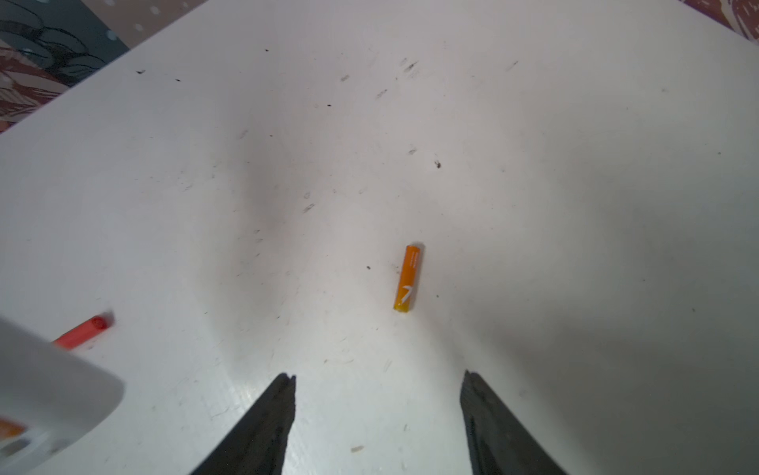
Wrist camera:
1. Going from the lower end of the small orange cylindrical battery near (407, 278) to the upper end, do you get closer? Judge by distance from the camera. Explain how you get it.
Ends: upper (414, 245); lower (400, 311)
Axis, lower to upper (right, down, forward): [0.25, -0.93, 0.28]
Result: Nope
